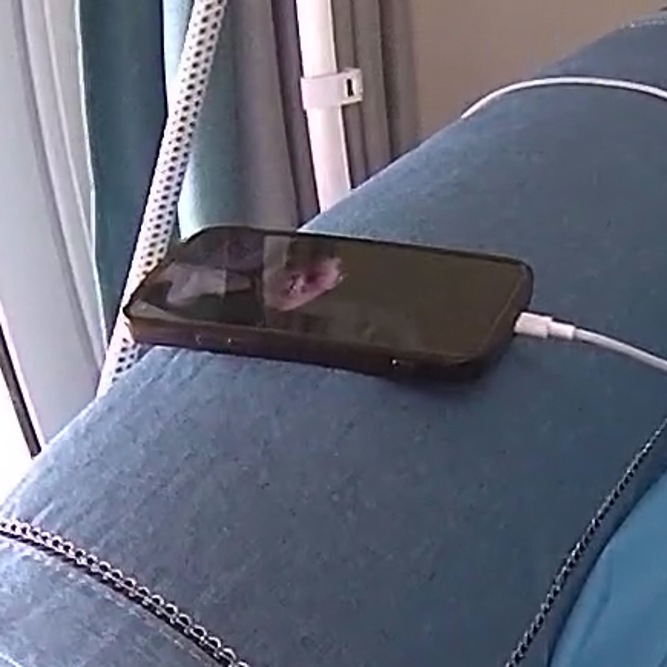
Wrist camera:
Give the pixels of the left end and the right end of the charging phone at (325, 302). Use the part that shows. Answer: (129, 282) and (524, 330)
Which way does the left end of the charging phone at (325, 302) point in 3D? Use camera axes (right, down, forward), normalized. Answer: [-0.92, -0.15, 0.36]
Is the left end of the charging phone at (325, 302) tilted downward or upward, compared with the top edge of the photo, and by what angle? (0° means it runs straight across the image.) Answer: 7 deg upward
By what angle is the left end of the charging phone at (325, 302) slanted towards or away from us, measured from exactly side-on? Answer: 23 deg away from us
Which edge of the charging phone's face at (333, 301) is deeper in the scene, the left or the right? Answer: the left edge
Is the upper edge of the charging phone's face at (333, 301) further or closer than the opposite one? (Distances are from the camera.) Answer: further
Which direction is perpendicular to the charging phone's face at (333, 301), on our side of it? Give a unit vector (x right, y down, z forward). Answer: [-0.09, -0.83, -0.55]
